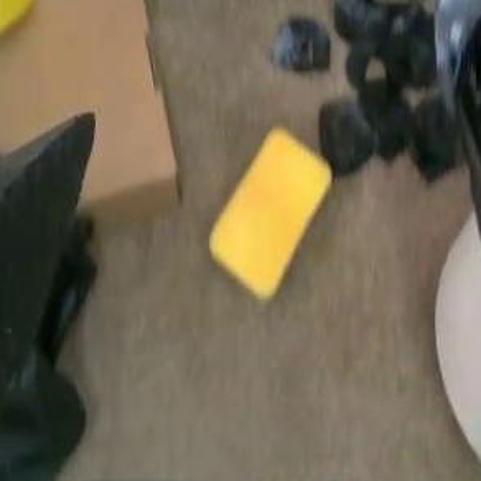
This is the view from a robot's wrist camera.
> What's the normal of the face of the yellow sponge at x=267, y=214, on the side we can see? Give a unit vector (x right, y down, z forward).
x=0.05, y=-0.24, z=-0.97
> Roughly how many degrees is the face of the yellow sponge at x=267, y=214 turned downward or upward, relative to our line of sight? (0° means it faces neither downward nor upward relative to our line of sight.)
16° upward
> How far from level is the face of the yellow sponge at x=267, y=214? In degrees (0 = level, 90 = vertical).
82°
